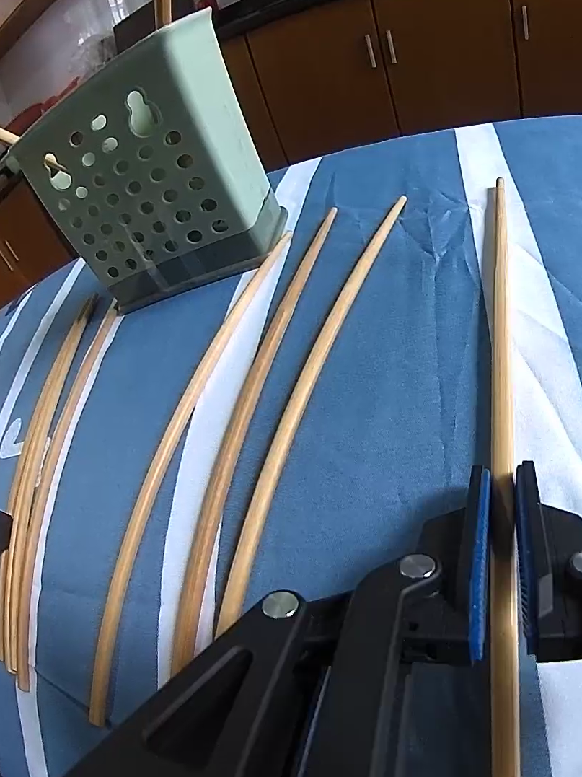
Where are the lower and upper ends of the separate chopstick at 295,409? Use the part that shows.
222,634 and 402,195
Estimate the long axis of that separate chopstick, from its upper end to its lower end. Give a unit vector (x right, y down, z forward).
x=-0.39, y=0.82, z=-0.42
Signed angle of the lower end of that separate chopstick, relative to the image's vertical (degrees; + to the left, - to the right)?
22
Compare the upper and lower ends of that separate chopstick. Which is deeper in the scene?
Upper.
